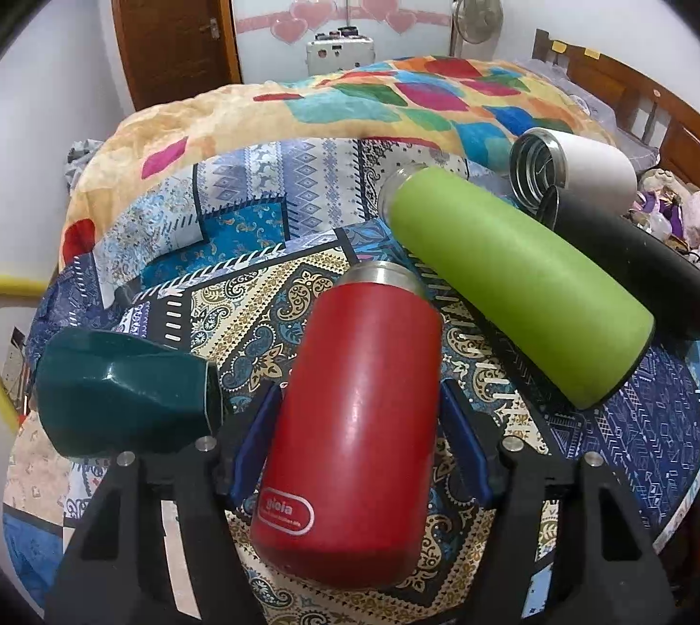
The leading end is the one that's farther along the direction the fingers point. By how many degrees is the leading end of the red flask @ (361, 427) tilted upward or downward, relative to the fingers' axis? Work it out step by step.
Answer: Ends: upper (391, 263); lower (326, 585)
Axis, lower to upper (right, down, forward): (0.21, -0.80, 0.56)
Fingers: (0.03, -0.27, 0.96)
Result: up by 39 degrees
